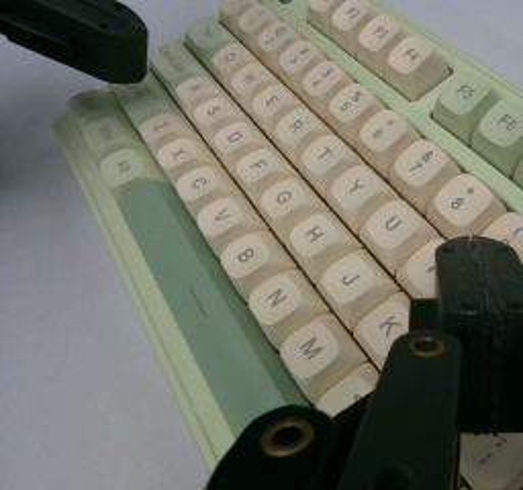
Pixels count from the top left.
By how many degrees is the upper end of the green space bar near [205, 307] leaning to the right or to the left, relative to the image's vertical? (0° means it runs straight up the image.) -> 29 deg to the left
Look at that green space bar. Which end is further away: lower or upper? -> The upper end
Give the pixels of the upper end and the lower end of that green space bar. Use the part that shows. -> [135, 182] and [271, 425]
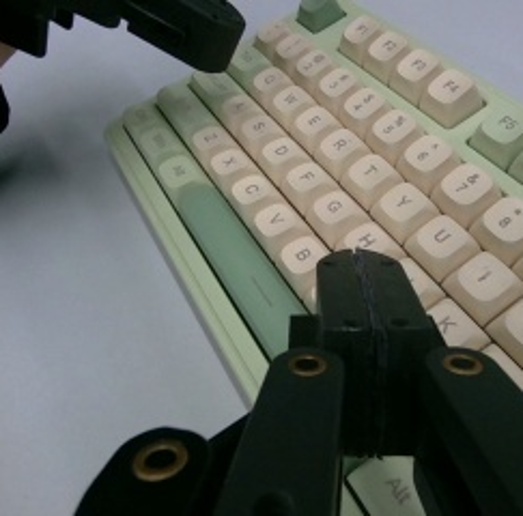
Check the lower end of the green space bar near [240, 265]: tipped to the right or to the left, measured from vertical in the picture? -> To the right
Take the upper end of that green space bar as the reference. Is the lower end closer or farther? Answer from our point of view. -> Closer
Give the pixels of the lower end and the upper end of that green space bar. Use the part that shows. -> [295, 342] and [185, 185]
